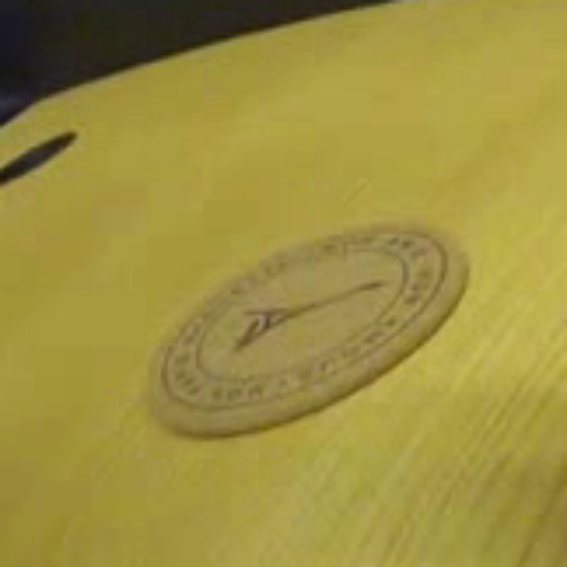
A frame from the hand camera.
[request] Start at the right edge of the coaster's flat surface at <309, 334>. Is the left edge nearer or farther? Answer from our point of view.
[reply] farther
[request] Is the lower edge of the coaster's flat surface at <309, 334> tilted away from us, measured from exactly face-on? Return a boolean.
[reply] false
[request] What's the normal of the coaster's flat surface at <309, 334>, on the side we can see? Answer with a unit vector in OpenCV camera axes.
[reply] [-0.41, -0.80, -0.45]
